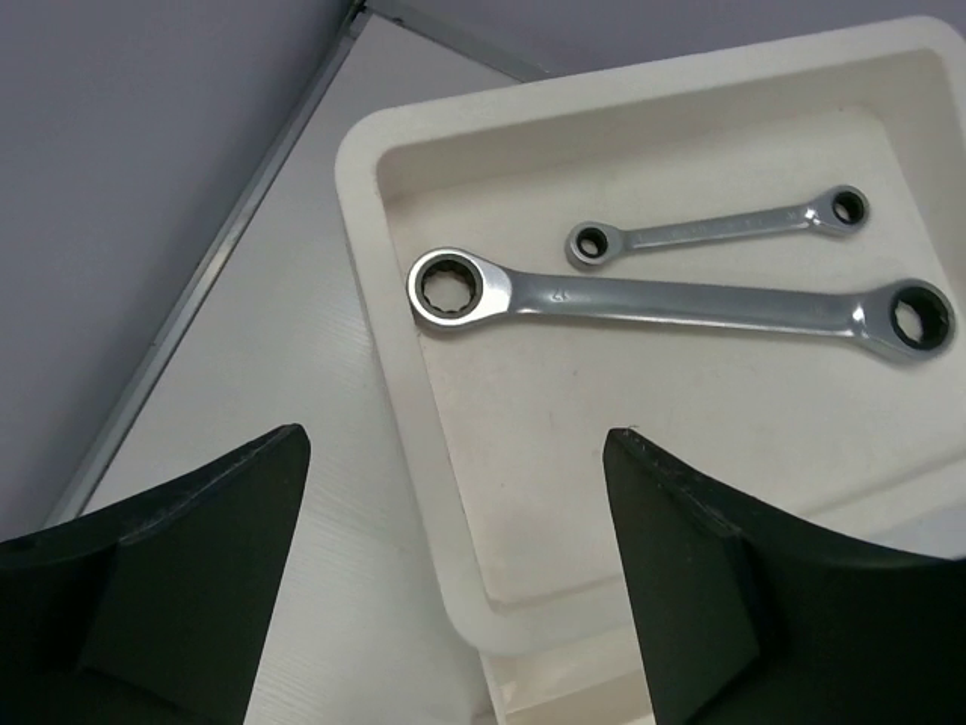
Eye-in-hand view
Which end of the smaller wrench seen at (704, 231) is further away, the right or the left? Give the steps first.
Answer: Ends: right (868, 210); left (566, 248)
Axis, left to right (right, down, forward): x=0.97, y=-0.15, z=0.17
Result: right
